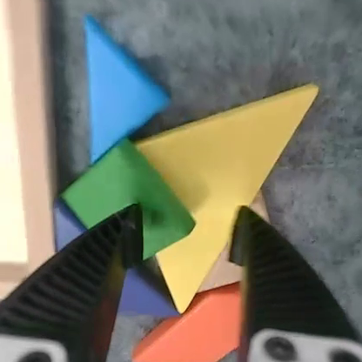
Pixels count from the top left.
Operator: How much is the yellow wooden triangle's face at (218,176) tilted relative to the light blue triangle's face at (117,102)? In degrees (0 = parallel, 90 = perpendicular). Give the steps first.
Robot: Normal (right, down, forward): (0.00, 0.41, -0.91)
Other normal: (-0.03, 0.45, -0.89)
Result: 3 degrees
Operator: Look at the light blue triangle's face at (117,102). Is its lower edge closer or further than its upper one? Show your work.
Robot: Normal (right, down, forward): (-0.03, 0.45, -0.89)
Result: Further
